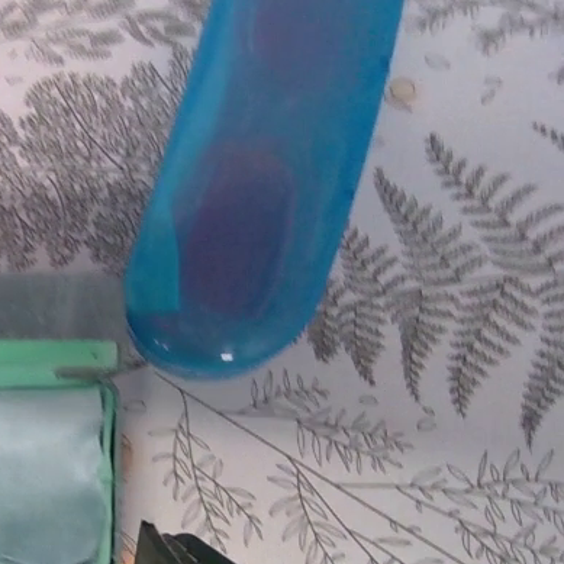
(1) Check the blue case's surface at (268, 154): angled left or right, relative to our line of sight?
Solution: Right
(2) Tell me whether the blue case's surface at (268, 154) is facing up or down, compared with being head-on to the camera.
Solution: Up
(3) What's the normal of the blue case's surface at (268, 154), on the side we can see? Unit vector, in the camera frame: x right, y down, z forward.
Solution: [0.19, -0.33, -0.93]
